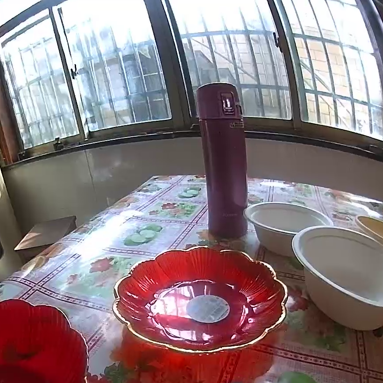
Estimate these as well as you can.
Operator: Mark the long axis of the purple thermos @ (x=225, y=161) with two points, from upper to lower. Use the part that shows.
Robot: (x=215, y=82) and (x=226, y=240)
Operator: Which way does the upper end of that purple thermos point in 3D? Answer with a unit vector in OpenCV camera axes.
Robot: [-0.06, -0.95, -0.31]
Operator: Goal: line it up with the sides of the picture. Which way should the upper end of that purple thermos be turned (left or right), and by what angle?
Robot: Turn it 4° right.
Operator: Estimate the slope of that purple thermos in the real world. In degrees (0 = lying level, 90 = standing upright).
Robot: 87°.
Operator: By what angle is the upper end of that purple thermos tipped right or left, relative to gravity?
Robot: 0°.
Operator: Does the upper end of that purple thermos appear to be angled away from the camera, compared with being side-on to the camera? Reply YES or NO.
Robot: NO
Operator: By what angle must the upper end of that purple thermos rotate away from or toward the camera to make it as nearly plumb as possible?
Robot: Turn it 3° away from the camera.
